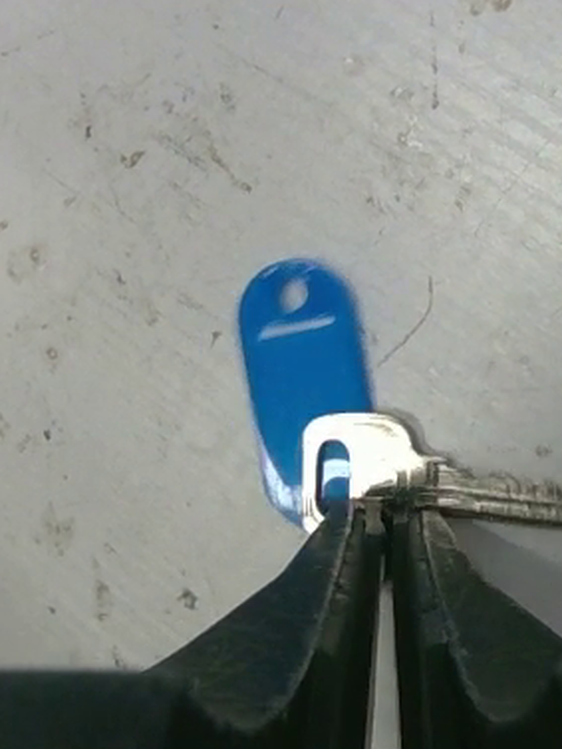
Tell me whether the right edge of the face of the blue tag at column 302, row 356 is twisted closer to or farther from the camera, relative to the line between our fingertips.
closer
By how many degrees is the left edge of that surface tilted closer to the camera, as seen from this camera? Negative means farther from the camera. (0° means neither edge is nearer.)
-26
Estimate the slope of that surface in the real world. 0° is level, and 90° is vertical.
2 deg
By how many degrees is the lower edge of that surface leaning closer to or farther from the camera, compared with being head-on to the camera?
1 deg closer
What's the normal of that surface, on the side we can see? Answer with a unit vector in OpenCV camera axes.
[-0.47, 0.00, -0.89]
